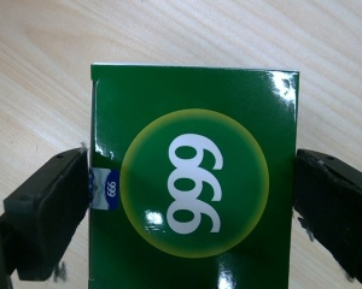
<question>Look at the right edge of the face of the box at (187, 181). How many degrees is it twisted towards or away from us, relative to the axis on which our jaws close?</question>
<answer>2 degrees towards us</answer>
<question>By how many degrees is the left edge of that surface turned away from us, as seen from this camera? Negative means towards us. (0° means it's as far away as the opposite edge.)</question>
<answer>-4</answer>
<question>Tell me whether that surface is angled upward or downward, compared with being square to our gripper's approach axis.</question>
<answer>upward</answer>
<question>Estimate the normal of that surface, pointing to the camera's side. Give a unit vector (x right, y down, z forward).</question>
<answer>(0.04, 0.06, -1.00)</answer>
